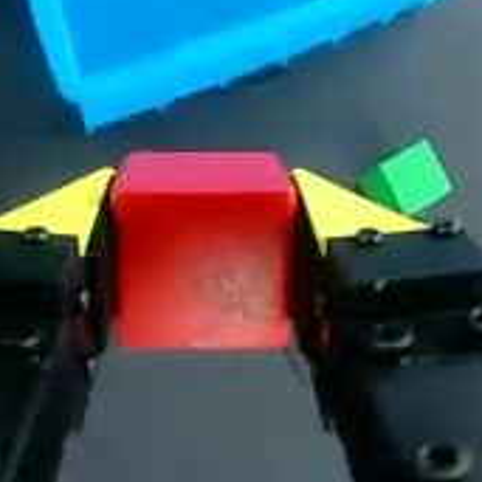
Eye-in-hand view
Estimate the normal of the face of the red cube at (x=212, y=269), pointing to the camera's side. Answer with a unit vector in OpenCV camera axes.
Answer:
[0.04, 0.32, -0.95]
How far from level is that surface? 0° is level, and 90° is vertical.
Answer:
26 degrees.
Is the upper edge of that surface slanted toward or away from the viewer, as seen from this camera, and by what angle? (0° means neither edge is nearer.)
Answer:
Toward by 22 degrees.
